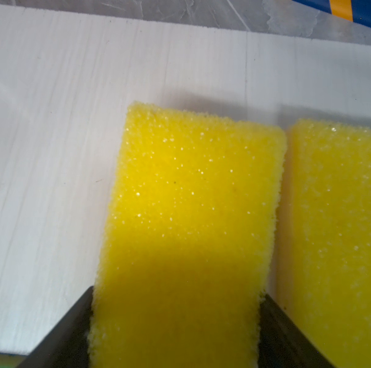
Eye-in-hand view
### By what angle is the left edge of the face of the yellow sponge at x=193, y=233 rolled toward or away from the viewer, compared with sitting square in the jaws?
0 degrees

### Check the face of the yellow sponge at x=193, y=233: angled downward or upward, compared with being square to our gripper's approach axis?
Up

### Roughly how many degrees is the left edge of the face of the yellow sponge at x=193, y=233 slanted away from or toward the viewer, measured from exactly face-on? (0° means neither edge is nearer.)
5 degrees toward

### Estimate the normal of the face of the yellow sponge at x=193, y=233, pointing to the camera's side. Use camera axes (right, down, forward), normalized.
[0.04, -0.06, -1.00]

